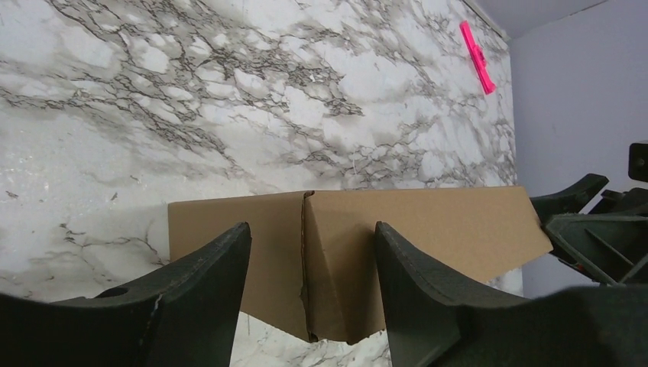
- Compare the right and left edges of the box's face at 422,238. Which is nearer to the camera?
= left
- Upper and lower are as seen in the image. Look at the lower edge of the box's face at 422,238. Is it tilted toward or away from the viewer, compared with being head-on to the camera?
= toward
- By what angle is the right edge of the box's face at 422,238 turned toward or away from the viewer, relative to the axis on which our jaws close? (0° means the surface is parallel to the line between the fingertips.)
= 37° away
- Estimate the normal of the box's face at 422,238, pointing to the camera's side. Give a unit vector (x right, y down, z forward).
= (0.61, -0.34, -0.72)
